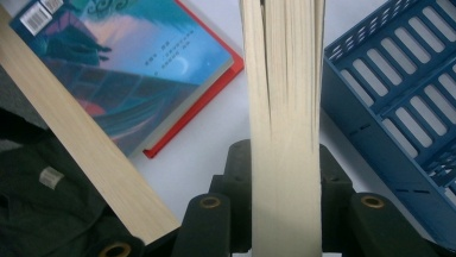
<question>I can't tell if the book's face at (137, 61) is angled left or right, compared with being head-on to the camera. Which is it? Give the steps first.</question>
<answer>Normal (right, down, forward): [-0.17, -0.16, -0.97]
Result: Left</answer>
